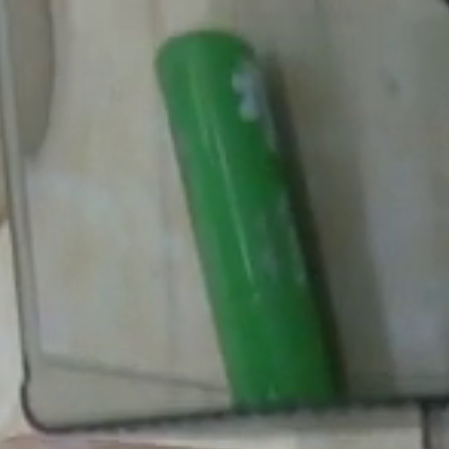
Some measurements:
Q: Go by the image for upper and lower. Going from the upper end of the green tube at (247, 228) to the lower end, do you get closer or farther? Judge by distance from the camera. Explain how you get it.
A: Ends: lower (286, 409); upper (205, 30)
Axis, upper to lower (right, down, forward): [0.15, 0.95, -0.29]
Result: Closer.
